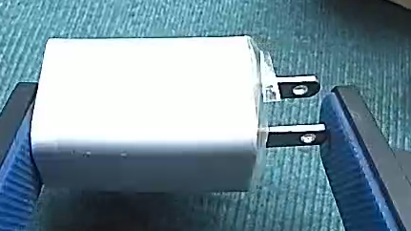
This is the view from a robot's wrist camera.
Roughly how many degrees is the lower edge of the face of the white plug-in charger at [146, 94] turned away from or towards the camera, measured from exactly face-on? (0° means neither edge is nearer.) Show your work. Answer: Normal (right, down, forward): [0.04, -0.45, -0.89]
Result: towards by 29°
